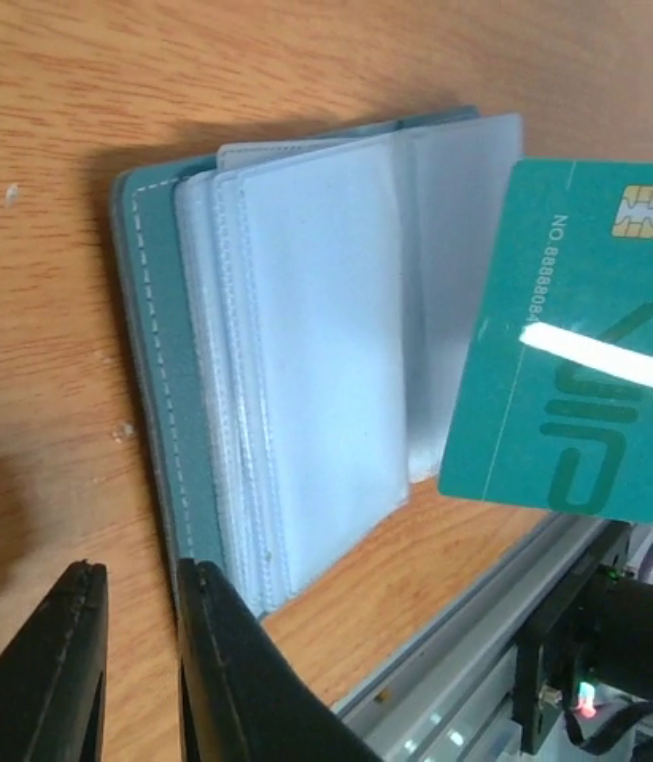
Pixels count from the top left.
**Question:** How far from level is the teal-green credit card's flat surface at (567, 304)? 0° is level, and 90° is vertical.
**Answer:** 66°

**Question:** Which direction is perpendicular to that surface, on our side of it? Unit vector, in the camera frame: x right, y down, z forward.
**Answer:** [-0.14, 0.22, -0.96]

